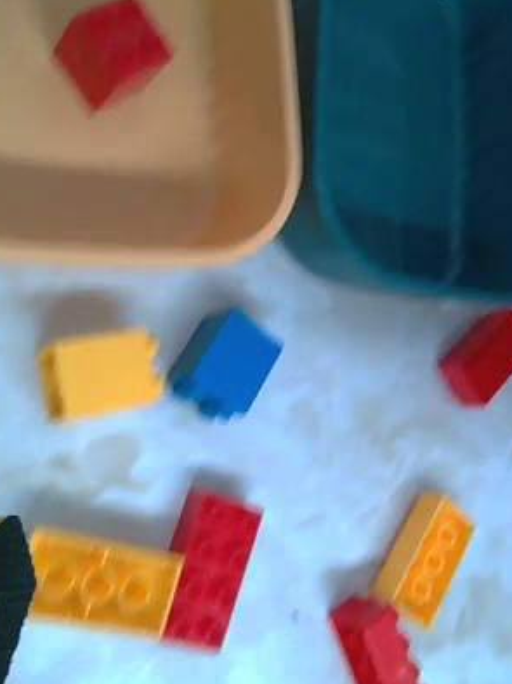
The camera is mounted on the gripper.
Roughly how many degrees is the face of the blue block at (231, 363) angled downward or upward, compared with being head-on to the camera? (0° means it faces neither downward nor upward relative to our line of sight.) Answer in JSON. {"direction": "up", "degrees": 4}
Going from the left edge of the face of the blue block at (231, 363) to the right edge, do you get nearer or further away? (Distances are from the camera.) further away
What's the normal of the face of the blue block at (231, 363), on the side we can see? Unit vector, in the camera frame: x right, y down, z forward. (0.46, -0.09, -0.88)
